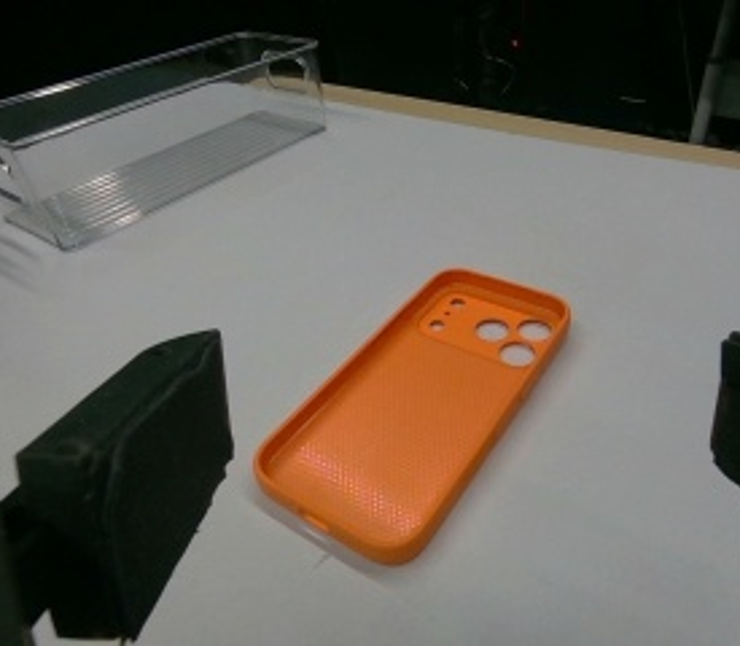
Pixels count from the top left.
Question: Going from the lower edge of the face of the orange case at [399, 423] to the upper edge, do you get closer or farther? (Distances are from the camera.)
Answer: Farther.

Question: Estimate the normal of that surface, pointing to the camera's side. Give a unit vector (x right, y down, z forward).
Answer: (-0.10, -0.77, -0.63)

